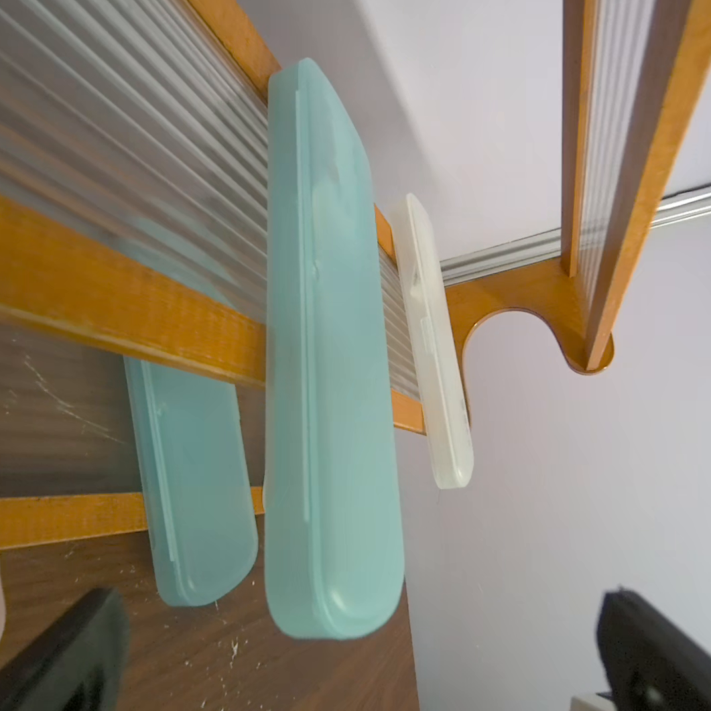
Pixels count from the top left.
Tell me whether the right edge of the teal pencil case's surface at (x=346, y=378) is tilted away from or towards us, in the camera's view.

Away from us.

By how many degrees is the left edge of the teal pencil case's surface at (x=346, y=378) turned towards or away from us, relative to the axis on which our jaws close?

64° towards us.

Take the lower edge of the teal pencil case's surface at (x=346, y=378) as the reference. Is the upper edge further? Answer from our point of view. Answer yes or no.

Yes.

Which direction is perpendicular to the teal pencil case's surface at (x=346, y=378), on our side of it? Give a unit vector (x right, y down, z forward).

[0.88, -0.20, -0.44]

